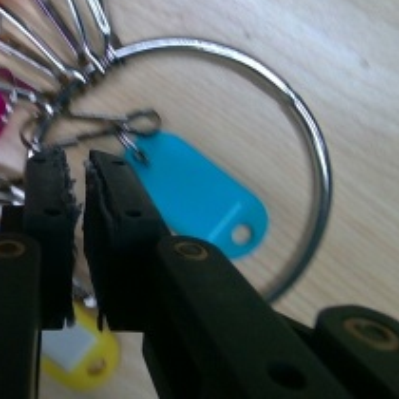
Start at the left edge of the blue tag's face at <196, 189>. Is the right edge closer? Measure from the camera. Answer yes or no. No
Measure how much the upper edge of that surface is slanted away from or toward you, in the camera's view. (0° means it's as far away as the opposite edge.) 7 degrees toward
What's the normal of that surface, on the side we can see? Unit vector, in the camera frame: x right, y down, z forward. (0.27, 0.14, -0.95)
